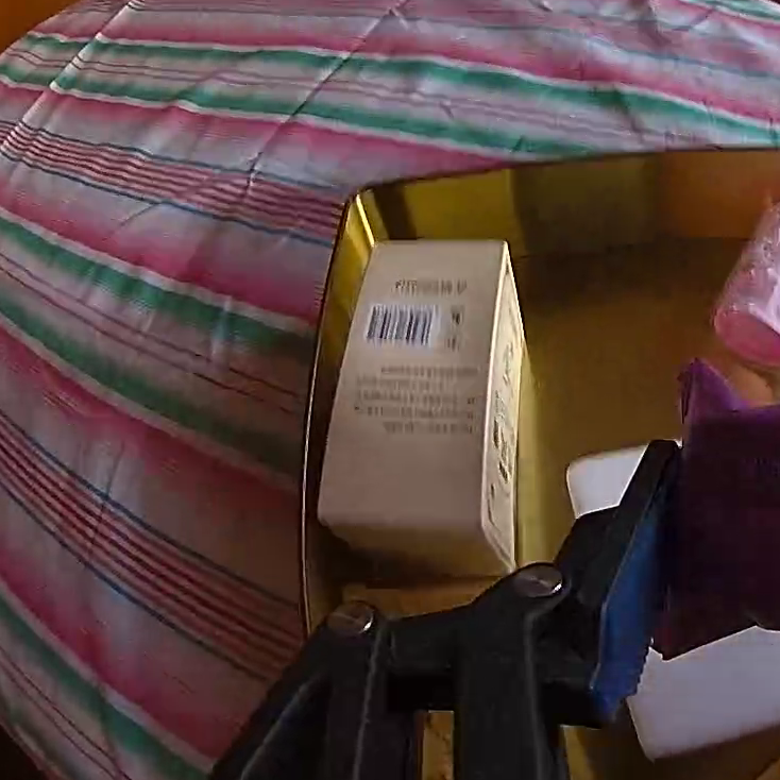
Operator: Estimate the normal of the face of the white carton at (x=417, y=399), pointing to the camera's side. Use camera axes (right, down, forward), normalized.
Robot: x=-0.30, y=-0.48, z=-0.83
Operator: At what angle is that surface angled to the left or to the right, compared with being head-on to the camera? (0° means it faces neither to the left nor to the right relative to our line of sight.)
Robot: 18° left
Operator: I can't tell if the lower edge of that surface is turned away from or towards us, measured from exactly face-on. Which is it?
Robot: towards
